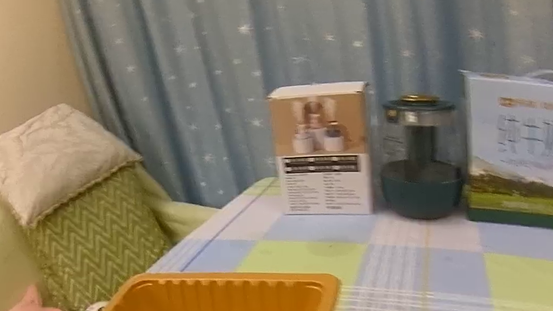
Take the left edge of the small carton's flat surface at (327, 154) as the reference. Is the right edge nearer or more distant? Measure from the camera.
nearer

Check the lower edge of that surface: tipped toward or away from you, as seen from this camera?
away from me

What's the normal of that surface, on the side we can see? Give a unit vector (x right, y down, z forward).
x=-0.31, y=0.25, z=-0.92

